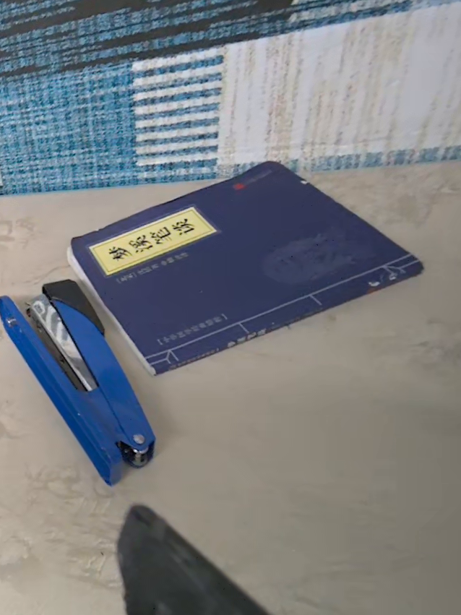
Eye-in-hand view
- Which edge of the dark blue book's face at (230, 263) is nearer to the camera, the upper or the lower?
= the lower edge
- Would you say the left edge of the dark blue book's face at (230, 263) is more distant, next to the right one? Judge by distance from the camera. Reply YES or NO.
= NO
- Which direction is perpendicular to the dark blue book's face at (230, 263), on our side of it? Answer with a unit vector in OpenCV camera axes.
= (0.13, -0.60, -0.79)
